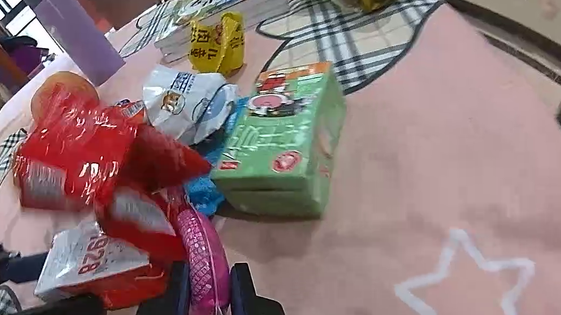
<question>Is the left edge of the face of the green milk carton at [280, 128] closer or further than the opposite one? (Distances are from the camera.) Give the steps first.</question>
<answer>Normal (right, down, forward): (-0.34, -0.66, -0.67)
Result: further</answer>
